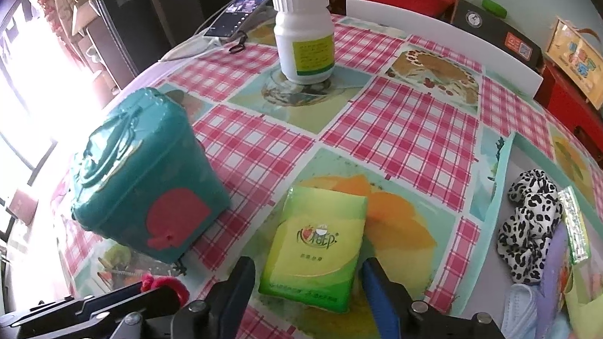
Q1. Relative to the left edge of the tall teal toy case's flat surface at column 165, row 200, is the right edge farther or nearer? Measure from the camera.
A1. farther

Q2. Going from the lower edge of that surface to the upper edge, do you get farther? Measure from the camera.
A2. no

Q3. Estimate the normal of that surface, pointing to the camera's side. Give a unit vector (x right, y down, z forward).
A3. [0.76, 0.53, -0.38]

